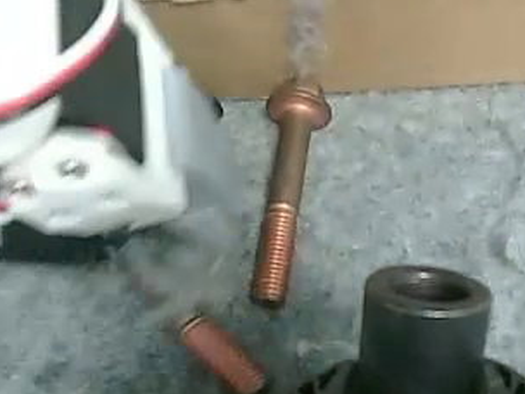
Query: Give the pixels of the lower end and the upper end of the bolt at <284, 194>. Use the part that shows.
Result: <266, 306> and <302, 81>
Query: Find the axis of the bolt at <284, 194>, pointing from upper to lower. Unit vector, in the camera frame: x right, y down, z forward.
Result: x=-0.15, y=0.86, z=-0.48
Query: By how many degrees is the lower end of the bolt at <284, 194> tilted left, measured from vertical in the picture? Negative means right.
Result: 9
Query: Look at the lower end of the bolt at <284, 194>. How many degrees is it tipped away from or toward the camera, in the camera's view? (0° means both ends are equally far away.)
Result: 30° toward
